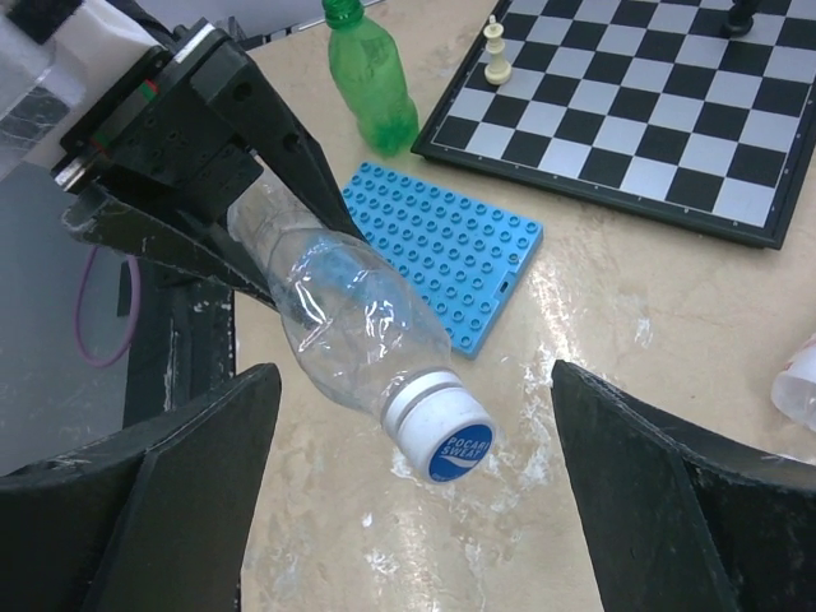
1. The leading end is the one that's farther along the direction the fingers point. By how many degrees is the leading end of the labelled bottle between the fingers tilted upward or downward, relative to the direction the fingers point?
3 degrees down.
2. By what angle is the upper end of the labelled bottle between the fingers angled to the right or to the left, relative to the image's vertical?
39 degrees left.
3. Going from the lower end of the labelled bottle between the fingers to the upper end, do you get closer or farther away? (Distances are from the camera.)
Farther away.
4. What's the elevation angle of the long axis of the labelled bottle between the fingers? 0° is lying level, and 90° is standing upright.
8 degrees.
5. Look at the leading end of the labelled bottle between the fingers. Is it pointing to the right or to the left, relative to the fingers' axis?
Left.
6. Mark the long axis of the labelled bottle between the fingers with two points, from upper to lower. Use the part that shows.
(243, 186) and (472, 467)
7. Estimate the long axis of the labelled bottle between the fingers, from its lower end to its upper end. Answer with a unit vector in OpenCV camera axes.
x=-0.56, y=-0.59, z=0.58
